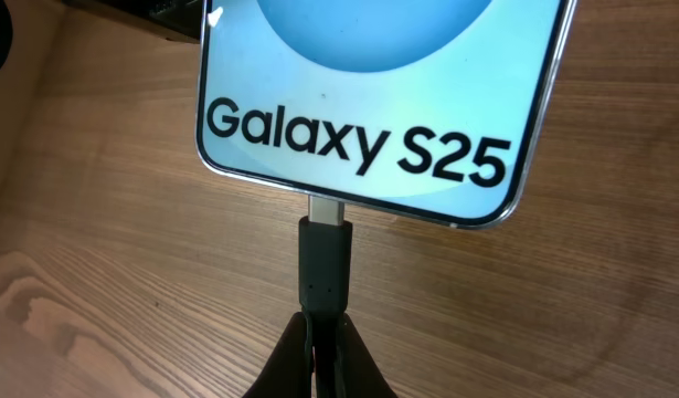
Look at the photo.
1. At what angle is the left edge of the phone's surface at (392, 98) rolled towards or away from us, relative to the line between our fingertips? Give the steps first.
Normal (right, down, forward): x=-0.24, y=0.15, z=-0.96
Line between the fingertips: x=1.00, y=0.01, z=0.04
Result: away by 16°
